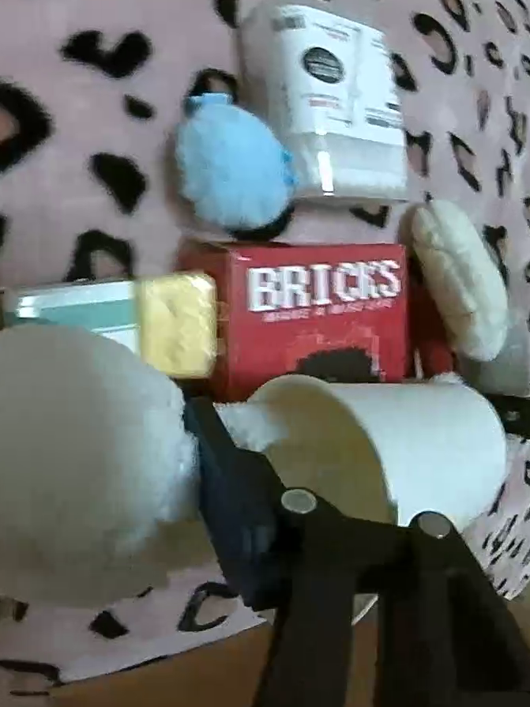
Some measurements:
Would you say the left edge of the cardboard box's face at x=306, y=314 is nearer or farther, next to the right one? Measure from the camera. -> Nearer
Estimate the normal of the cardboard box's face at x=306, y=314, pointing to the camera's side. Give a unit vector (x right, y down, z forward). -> (0.55, 0.16, -0.82)
